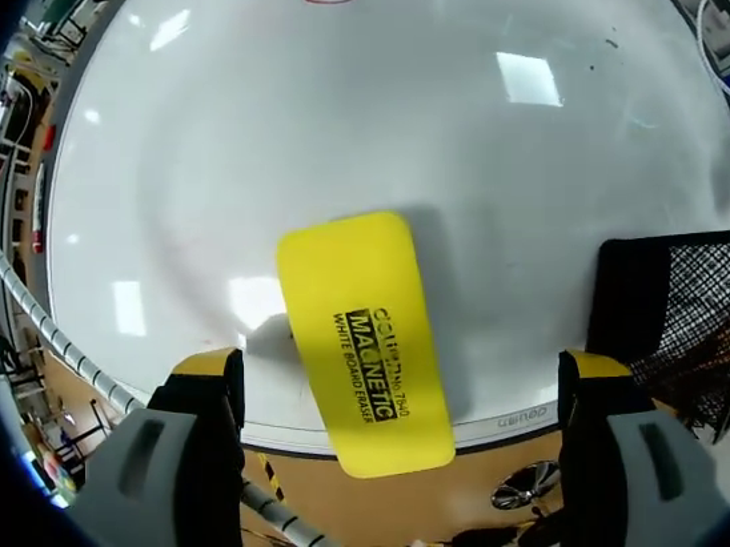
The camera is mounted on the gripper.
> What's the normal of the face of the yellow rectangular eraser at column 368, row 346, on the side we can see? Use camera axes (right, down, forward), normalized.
x=-0.11, y=0.06, z=-0.99
